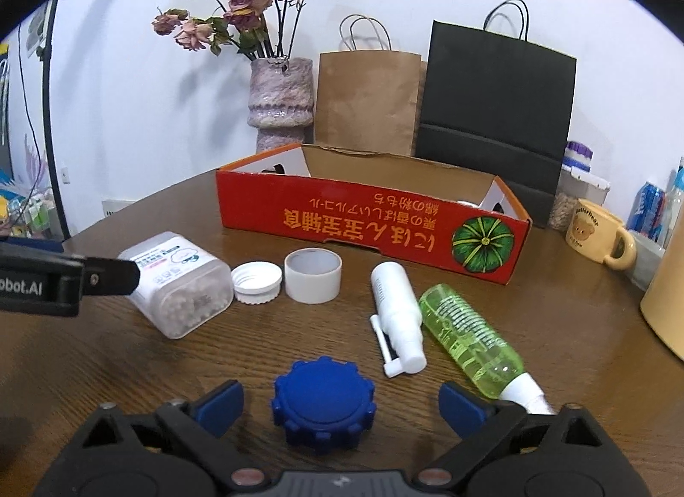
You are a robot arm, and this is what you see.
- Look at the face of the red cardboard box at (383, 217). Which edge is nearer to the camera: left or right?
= The right edge
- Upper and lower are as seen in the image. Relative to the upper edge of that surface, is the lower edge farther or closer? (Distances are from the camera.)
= Farther
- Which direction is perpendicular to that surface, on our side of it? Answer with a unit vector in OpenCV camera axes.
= x=-0.30, y=0.46, z=-0.84
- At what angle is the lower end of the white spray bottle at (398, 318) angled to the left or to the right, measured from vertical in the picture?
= To the right by 9 degrees
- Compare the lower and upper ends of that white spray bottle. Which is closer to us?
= The lower end
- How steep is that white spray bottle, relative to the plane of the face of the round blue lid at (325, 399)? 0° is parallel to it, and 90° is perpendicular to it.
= 6 degrees
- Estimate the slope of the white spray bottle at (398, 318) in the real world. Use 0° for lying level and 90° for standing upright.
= 11 degrees
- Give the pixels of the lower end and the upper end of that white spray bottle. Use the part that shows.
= (406, 374) and (388, 261)
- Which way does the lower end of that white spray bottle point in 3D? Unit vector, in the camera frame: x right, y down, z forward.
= x=0.01, y=0.61, z=-0.79
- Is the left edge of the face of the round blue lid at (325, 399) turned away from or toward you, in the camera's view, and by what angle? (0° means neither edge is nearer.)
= Away from me by 4 degrees
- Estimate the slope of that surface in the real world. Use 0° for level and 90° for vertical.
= 7 degrees
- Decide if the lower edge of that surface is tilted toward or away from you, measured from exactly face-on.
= Toward me
